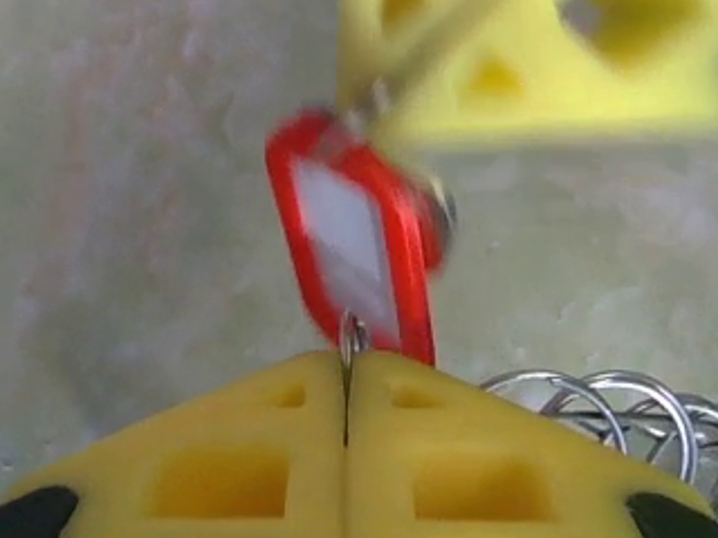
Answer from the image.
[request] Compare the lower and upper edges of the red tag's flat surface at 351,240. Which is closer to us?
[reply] the upper edge
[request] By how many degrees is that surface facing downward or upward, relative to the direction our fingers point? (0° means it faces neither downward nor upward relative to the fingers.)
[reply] downward by 6 deg
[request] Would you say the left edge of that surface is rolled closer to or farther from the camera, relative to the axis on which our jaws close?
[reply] farther from the camera
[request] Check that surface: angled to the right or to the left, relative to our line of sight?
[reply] to the left
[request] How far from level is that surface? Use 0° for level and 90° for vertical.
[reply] 77 deg
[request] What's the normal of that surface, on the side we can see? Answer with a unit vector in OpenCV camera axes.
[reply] (-0.65, 0.56, -0.52)
